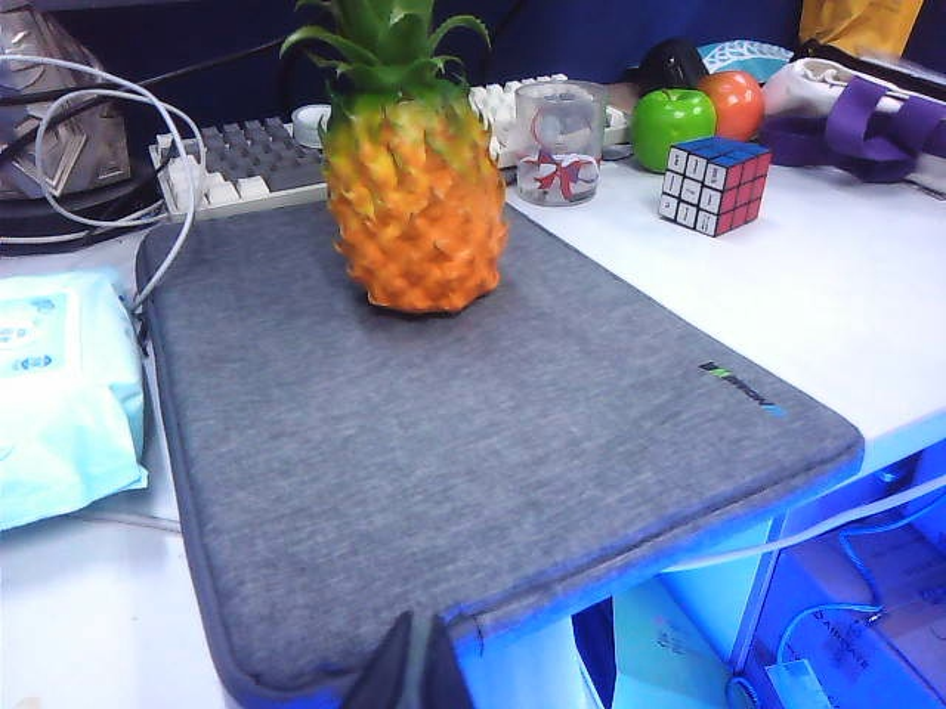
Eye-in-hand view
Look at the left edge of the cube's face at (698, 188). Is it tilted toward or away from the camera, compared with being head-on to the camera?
Away
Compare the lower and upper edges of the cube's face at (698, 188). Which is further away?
Lower
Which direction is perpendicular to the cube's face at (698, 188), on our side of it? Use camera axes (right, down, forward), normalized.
x=-0.81, y=0.32, z=-0.49
